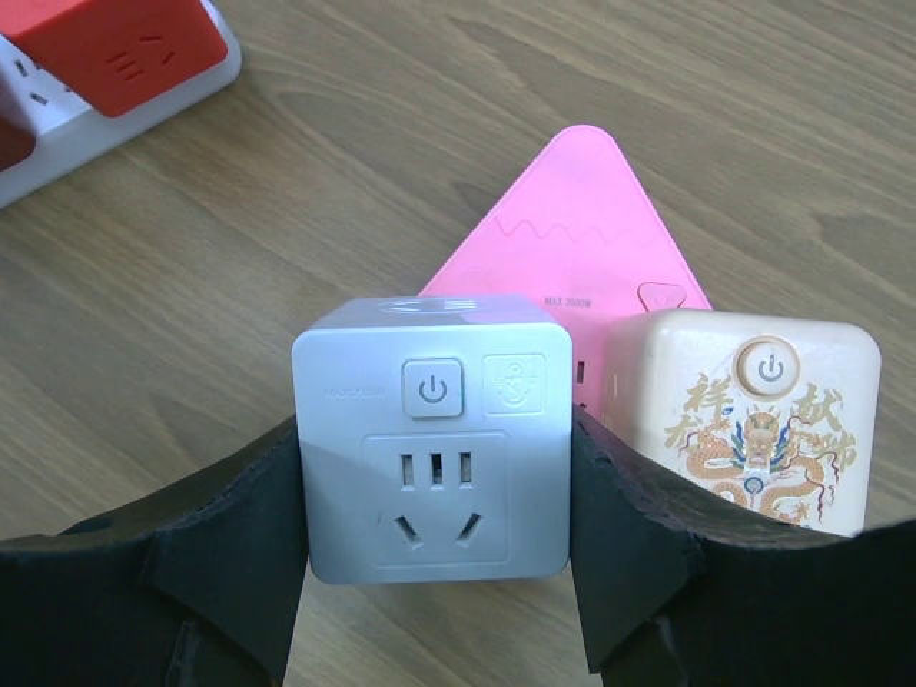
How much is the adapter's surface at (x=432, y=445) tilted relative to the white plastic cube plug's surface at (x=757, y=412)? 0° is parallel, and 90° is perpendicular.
12 degrees
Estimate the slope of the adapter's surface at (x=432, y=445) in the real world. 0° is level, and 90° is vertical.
21 degrees
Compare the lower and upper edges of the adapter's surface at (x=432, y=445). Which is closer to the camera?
Upper
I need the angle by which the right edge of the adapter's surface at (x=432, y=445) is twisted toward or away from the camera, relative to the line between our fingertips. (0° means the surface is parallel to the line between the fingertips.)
Away by 2 degrees
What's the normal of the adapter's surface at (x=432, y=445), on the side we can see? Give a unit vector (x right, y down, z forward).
[0.03, 0.13, -0.99]
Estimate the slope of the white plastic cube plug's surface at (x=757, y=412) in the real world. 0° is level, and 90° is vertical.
11 degrees
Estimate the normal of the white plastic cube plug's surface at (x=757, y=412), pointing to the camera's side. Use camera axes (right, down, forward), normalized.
[-0.09, -0.04, -1.00]
